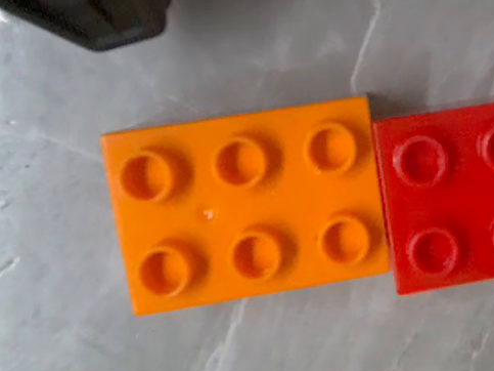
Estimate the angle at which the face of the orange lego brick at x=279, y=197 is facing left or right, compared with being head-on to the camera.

6° left.

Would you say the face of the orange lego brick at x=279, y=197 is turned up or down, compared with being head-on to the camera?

Down.

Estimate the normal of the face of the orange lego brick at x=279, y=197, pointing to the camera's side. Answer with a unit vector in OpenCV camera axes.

[-0.14, 0.14, -0.98]

